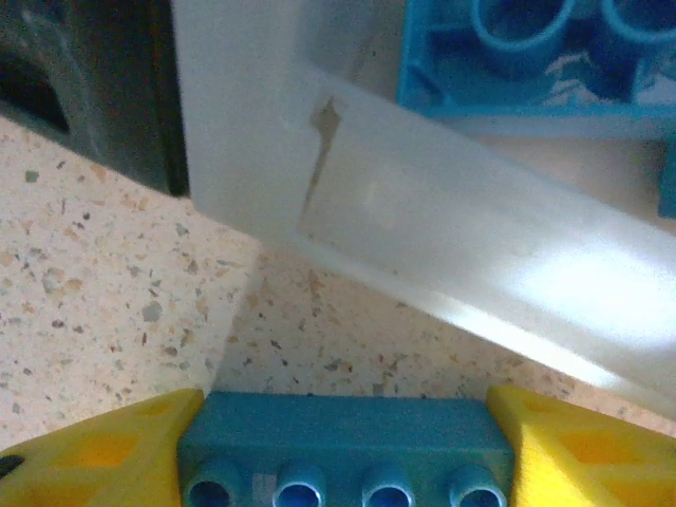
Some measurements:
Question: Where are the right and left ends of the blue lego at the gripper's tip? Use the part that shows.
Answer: column 512, row 449 and column 178, row 447

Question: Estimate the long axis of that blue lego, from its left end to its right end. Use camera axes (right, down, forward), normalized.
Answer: [1.00, 0.00, -0.02]

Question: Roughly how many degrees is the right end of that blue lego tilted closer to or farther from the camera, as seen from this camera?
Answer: 0°

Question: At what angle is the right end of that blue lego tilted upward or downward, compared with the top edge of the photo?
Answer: 0°

